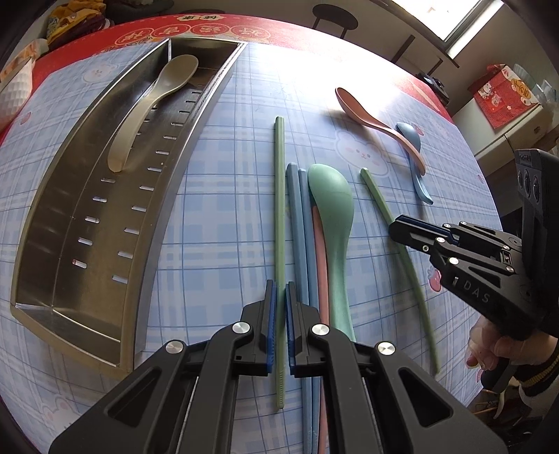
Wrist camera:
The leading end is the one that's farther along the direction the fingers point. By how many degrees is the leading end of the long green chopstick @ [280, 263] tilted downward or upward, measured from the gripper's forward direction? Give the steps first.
Ends: upper [279, 116]; lower [280, 409]
Axis, lower to upper (right, down, forward): x=0.00, y=-0.94, z=0.33
Fingers: x=-0.02, y=-0.24, z=0.97
Result: 57 degrees up

